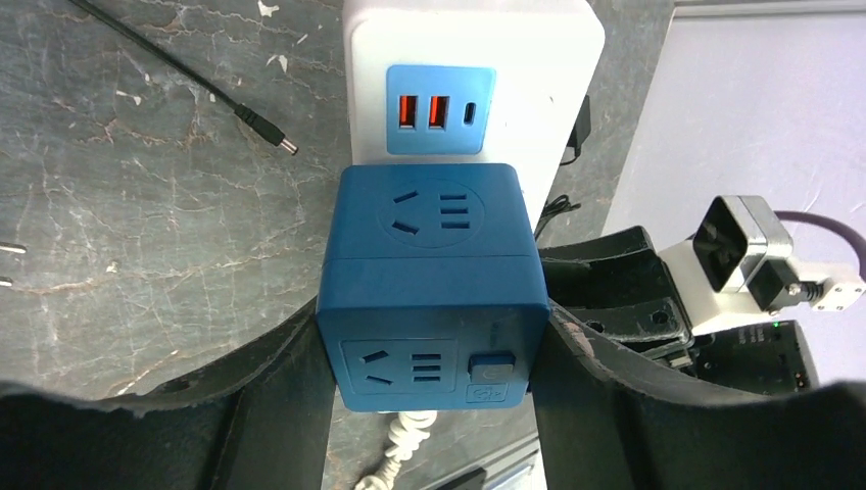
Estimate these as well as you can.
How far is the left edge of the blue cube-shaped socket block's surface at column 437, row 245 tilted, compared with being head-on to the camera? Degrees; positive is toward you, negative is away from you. 3
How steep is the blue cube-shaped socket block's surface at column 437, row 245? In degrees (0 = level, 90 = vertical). 75°
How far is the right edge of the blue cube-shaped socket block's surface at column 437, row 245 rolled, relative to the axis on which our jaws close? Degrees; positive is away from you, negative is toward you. 2
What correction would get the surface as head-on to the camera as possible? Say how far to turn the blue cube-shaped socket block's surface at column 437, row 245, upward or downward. turn it down by 44°
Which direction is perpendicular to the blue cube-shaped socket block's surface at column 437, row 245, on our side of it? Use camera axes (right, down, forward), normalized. x=0.03, y=-0.70, z=-0.71
